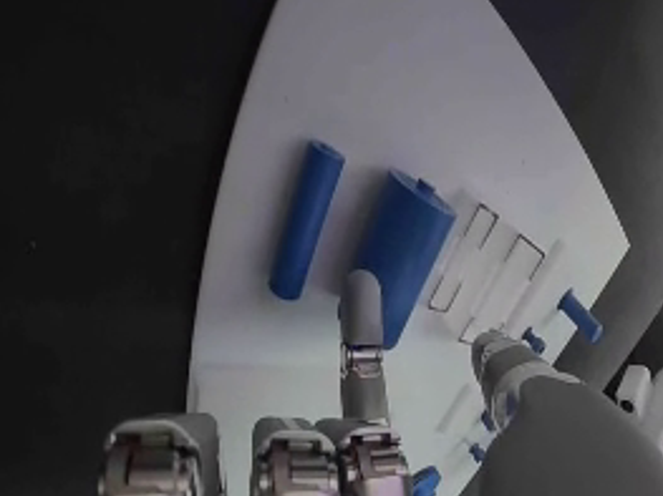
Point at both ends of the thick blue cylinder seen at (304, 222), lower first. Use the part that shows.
(281, 298) and (330, 146)
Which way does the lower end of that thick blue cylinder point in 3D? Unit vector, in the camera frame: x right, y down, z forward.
x=-0.37, y=0.86, z=0.35
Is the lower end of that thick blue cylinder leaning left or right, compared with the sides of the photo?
Left
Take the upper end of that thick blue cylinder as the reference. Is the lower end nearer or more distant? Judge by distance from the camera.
More distant
